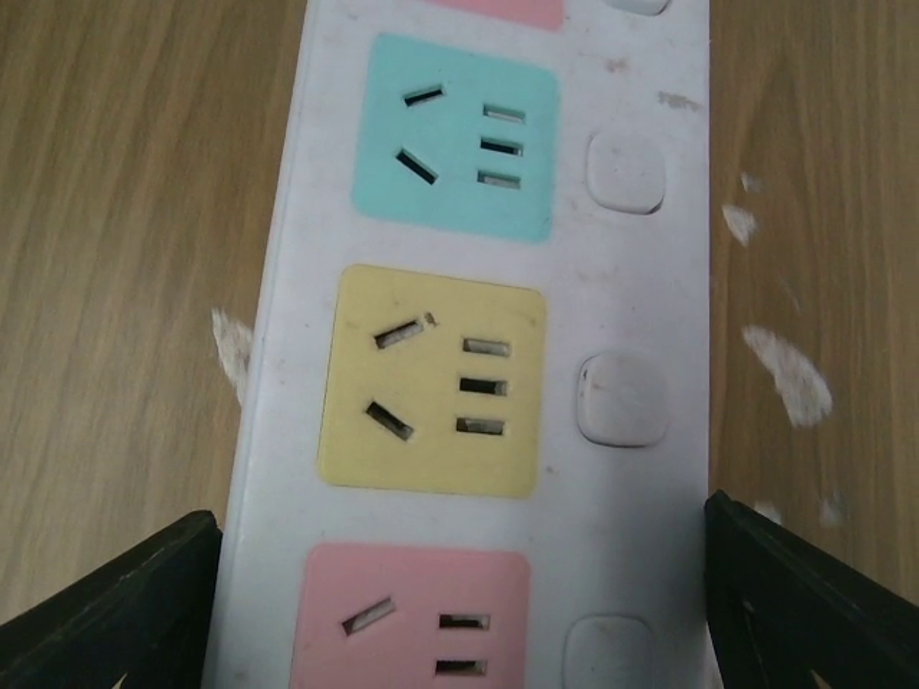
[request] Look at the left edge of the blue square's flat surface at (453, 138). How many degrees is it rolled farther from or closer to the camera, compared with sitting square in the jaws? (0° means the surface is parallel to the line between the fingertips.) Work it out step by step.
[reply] Normal (right, down, forward): [0.19, -0.14, -0.97]
Line between the fingertips: [1.00, -0.01, -0.01]
Result: 12° closer to the camera
